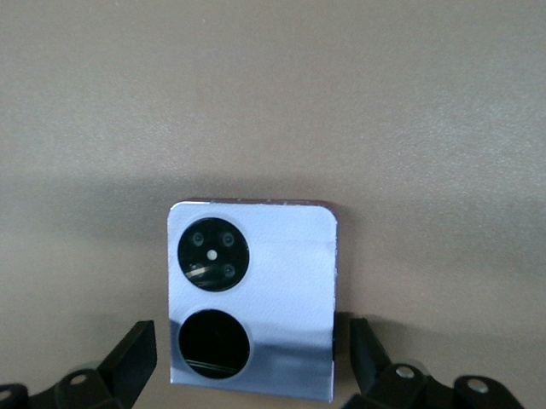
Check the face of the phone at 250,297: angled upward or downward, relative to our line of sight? Down.
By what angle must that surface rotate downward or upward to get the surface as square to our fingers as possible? Turn it down by 2°.
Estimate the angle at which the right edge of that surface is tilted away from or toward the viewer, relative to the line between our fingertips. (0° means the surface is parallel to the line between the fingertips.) Toward by 8°.
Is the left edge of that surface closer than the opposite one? Nope.
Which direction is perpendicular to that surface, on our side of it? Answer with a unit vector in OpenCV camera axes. [-0.14, 0.07, -0.99]
